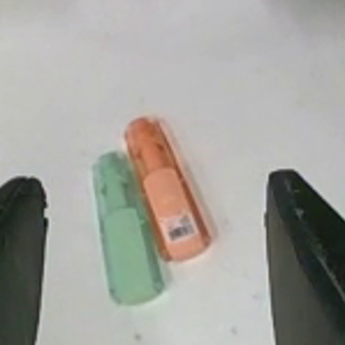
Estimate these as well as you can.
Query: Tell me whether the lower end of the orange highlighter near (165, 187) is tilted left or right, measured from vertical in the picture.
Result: right
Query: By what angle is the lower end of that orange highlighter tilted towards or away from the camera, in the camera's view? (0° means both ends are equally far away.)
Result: towards the camera by 30 degrees
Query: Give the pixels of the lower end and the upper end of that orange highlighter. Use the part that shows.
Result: (192, 257) and (138, 119)
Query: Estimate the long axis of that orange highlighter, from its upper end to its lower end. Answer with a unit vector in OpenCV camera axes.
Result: x=0.32, y=0.80, z=-0.51
